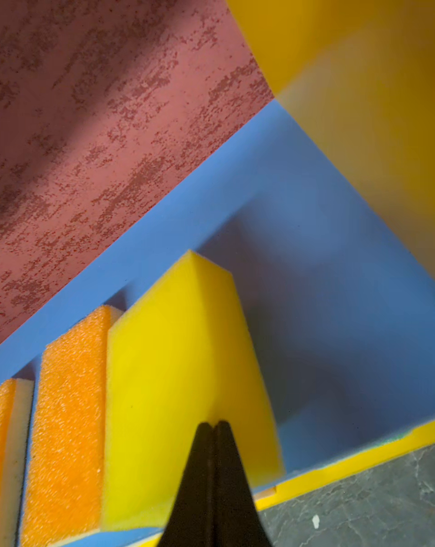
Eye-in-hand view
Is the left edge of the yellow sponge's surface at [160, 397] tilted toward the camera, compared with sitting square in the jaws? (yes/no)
no
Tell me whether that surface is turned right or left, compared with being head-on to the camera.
left
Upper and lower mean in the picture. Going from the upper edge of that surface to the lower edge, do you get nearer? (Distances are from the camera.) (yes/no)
yes
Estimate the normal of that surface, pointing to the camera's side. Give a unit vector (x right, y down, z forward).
(-0.67, -0.36, -0.65)
